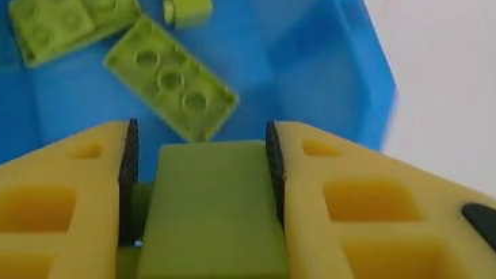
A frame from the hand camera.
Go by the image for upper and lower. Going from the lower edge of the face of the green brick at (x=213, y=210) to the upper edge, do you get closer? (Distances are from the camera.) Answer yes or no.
No.

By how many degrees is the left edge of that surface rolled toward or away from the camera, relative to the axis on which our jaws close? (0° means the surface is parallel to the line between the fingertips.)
1° toward.

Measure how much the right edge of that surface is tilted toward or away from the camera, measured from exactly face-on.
1° away.

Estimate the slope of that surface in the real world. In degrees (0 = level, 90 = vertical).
45°.

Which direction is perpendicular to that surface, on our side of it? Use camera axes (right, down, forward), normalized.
(0.05, -0.72, -0.69)

